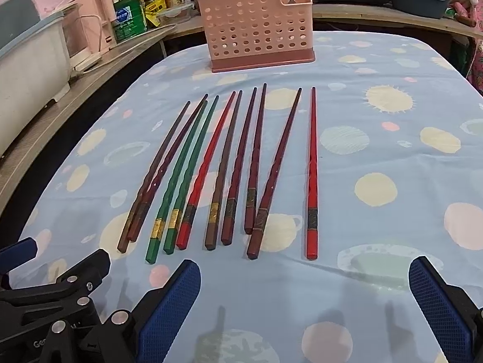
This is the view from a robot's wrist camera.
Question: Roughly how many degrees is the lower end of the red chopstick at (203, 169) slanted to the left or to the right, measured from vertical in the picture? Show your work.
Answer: Ends: lower (180, 249); upper (234, 91)
Result: left by 19 deg

